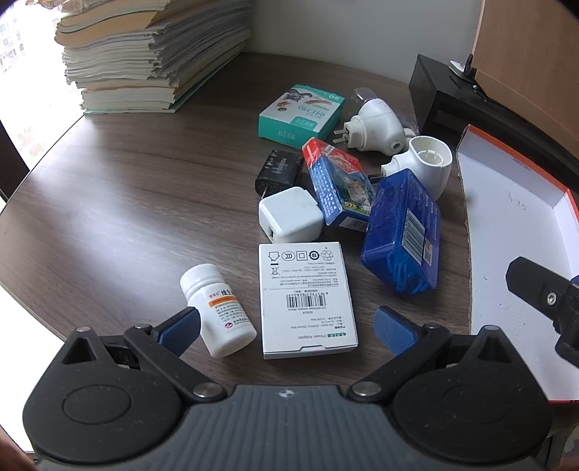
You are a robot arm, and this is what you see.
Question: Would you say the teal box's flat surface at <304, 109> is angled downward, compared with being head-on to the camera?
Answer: No

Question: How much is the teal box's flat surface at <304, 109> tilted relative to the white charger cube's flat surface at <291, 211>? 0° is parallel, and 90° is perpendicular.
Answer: 1°

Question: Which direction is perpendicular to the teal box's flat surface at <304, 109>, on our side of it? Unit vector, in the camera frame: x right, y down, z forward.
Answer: x=0.07, y=-0.54, z=-0.84

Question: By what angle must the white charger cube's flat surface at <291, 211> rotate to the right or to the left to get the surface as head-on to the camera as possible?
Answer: Turn it 5° left

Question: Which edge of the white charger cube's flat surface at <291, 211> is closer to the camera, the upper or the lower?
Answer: Lower

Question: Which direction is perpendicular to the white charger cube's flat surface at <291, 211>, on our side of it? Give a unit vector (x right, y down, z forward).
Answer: x=0.07, y=-0.53, z=-0.85

